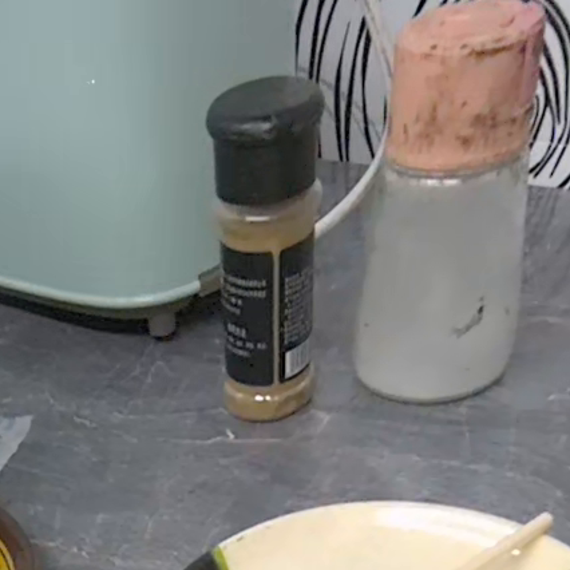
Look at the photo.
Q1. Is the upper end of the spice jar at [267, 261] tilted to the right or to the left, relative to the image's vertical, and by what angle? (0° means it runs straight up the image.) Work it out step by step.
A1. Ends: upper [264, 78]; lower [269, 420]
Result: Left by 1°.

